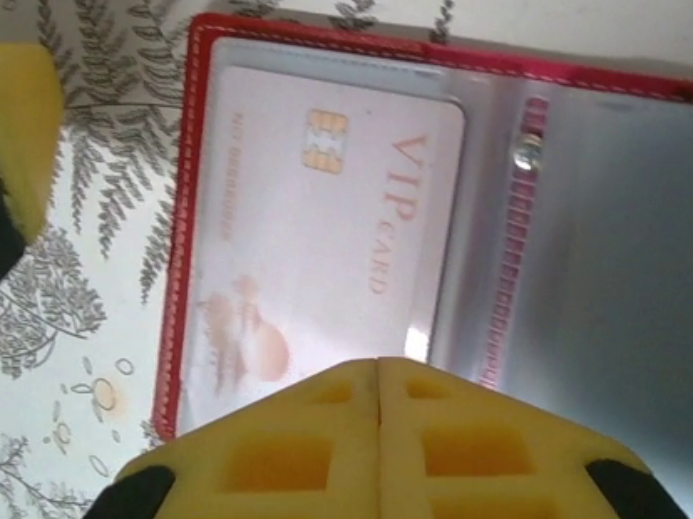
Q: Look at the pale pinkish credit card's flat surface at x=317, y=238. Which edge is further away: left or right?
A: the left edge
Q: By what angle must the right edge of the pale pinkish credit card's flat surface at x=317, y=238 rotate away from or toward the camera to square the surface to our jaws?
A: turn it 27° away from the camera
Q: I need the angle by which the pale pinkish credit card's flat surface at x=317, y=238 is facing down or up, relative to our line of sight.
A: 10° down
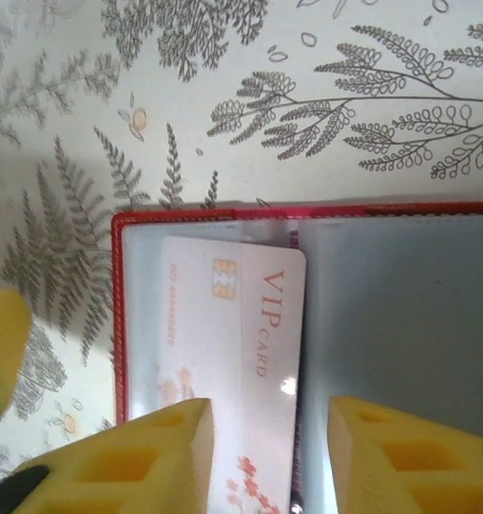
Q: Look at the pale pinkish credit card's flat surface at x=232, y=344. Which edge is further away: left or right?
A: the left edge
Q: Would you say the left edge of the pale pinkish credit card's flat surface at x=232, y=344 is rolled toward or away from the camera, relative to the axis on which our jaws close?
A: away from the camera
